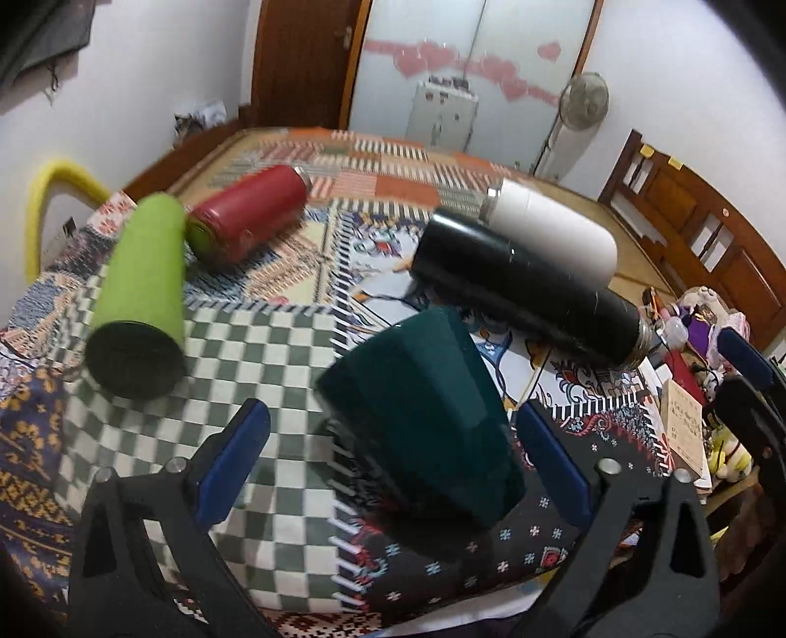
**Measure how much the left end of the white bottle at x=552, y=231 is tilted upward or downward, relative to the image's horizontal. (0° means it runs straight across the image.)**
31° upward.

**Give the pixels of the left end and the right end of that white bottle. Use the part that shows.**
x=486, y=196 and x=615, y=272

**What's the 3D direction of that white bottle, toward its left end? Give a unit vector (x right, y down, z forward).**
(-0.88, -0.46, 0.14)

